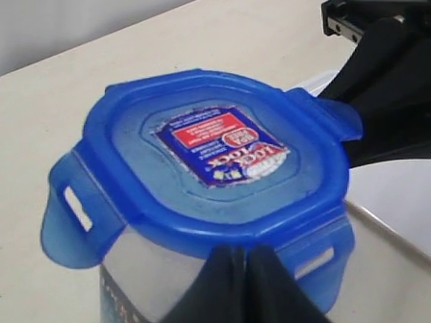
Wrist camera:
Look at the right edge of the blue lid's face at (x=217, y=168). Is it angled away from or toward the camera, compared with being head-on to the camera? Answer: Away
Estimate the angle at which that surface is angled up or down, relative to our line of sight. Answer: 49 degrees up
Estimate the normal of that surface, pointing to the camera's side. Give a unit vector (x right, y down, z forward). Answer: [0.16, -0.75, -0.64]
